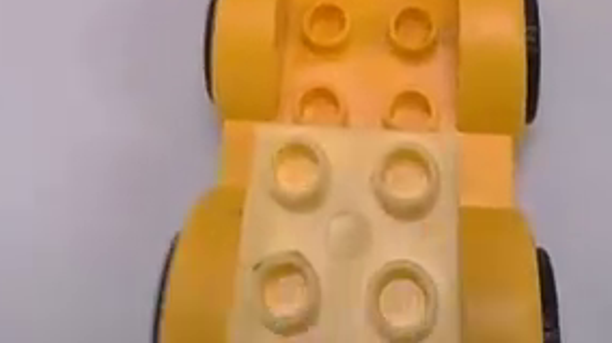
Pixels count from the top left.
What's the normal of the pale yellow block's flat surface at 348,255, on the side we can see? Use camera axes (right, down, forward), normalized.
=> (-0.11, -0.27, -0.96)
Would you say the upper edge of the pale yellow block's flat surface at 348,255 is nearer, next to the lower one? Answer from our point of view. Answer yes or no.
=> no
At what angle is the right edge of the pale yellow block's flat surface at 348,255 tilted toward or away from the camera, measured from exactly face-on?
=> 4 degrees toward
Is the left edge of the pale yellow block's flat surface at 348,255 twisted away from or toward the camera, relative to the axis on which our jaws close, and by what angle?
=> 5 degrees away
